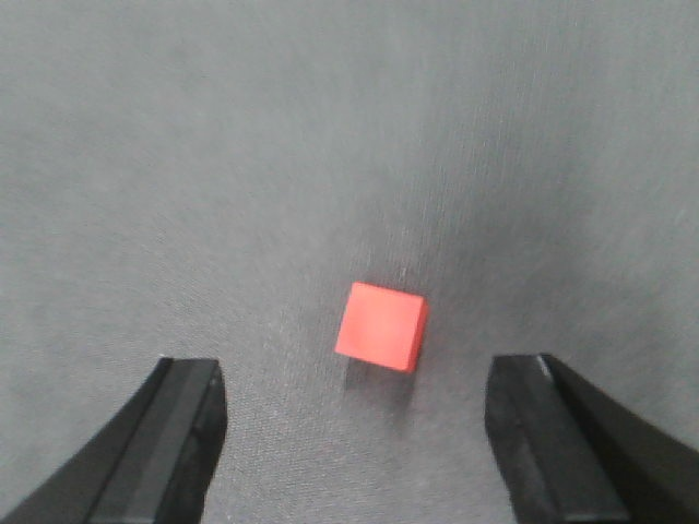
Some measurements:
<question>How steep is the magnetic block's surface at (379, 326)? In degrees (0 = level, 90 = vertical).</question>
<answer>5 degrees</answer>
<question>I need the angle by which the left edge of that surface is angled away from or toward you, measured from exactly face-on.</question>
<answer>away by 12 degrees</answer>
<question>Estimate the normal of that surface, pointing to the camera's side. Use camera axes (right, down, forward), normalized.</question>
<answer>[-0.25, -0.23, -0.94]</answer>
